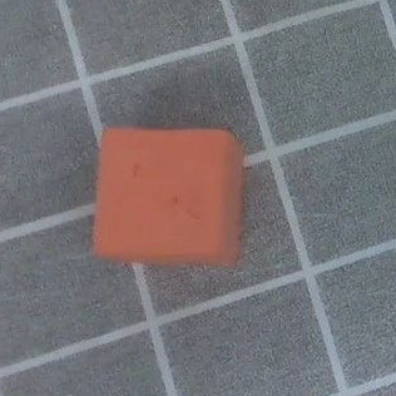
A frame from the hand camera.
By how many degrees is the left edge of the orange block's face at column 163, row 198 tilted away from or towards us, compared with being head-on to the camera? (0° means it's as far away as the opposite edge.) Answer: 6° away from us
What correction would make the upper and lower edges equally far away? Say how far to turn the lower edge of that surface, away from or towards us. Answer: turn it 6° away from us
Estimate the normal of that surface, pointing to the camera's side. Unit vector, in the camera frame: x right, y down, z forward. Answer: (-0.07, -0.10, -0.99)
